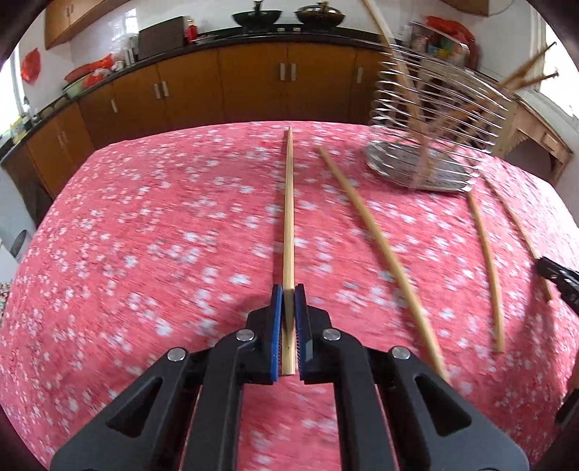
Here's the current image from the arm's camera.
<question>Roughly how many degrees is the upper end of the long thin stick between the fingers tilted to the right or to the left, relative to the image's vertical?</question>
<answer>0 degrees</answer>
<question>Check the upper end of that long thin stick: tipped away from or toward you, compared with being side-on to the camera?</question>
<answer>away from me</answer>
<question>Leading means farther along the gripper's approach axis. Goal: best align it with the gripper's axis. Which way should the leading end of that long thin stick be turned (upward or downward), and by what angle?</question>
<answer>turn it downward by 36 degrees</answer>
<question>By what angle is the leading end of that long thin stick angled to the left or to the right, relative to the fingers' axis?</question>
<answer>to the right by 1 degree</answer>
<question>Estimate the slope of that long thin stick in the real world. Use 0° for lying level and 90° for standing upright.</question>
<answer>0 degrees</answer>
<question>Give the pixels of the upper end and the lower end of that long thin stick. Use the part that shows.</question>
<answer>289,127 and 288,374</answer>
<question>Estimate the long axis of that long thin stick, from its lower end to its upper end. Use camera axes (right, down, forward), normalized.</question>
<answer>[0.00, -0.78, 0.62]</answer>
